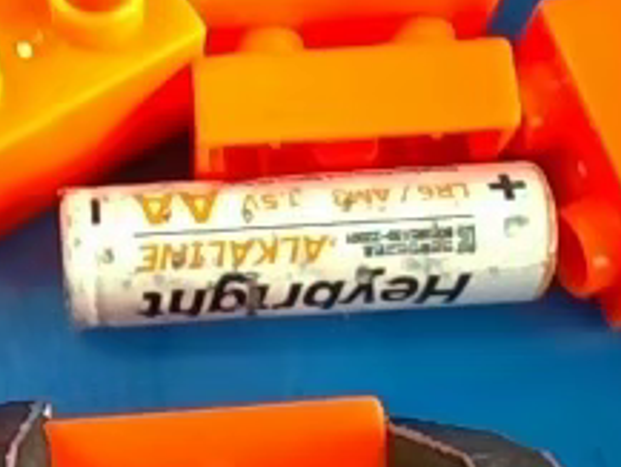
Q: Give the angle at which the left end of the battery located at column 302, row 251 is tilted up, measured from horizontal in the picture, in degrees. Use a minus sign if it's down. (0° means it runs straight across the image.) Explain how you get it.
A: Ends: left column 63, row 267; right column 556, row 234
Result: -4
